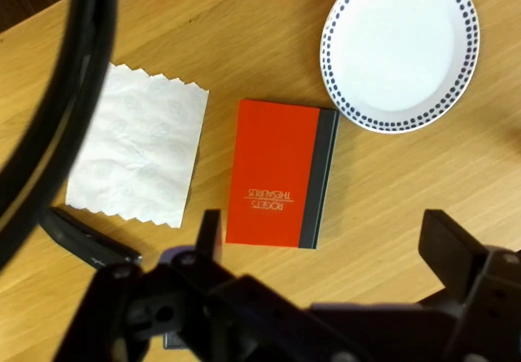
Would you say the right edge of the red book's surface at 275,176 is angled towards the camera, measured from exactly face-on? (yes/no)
No.
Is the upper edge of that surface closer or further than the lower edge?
Closer.
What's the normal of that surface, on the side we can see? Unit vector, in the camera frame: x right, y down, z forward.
x=0.14, y=0.25, z=-0.96
